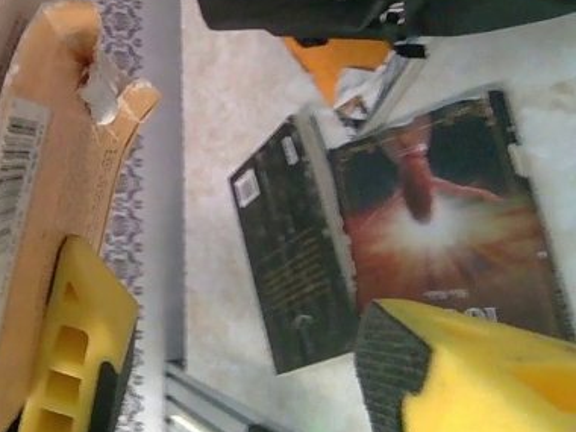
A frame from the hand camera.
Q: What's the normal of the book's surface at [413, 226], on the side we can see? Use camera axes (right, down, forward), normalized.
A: (-0.77, 0.02, -0.64)
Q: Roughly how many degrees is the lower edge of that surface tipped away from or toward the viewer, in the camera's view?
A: 3 deg away
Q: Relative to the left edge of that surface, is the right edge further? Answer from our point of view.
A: No
